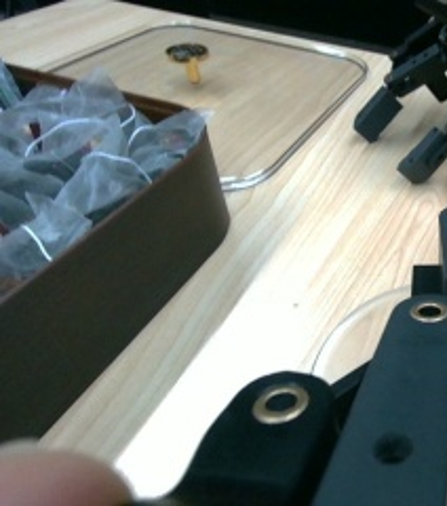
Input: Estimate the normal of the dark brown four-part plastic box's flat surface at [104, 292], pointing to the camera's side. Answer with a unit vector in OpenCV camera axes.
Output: (0.82, 0.25, -0.51)
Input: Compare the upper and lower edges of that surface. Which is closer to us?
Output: upper
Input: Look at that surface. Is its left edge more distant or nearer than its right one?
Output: nearer
